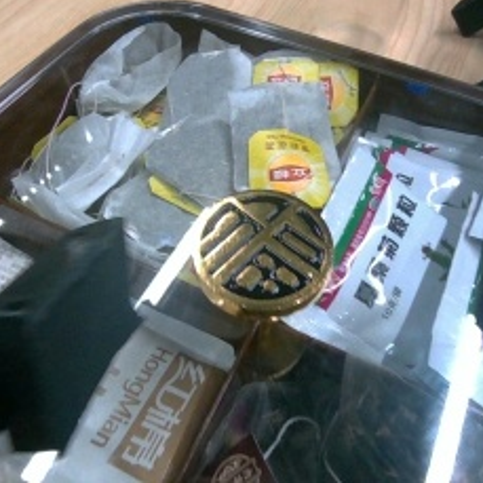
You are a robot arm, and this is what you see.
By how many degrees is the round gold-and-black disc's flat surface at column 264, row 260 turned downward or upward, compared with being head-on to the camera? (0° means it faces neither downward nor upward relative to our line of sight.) upward by 28 deg
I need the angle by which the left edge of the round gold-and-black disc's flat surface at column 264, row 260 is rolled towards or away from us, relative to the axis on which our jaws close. towards us by 1 deg
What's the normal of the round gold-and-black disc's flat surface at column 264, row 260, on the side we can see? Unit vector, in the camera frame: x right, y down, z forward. [-0.03, -0.50, -0.86]
